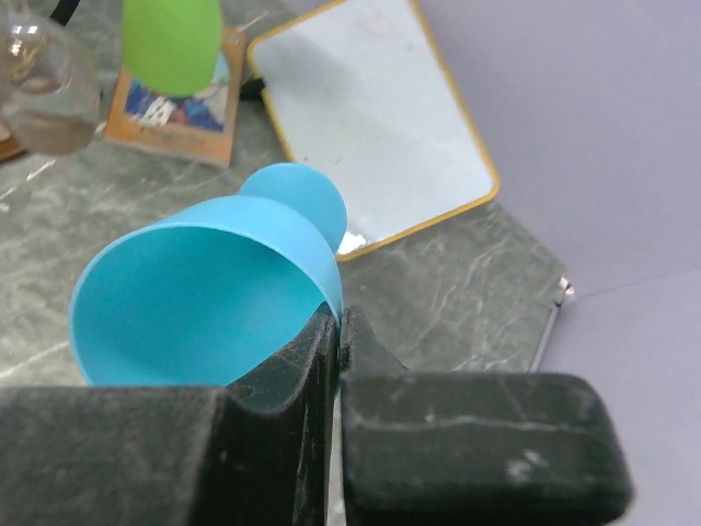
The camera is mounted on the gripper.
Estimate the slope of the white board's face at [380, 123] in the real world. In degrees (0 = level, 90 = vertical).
35 deg
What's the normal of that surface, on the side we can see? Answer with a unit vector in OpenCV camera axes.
[-0.14, -0.07, -0.99]
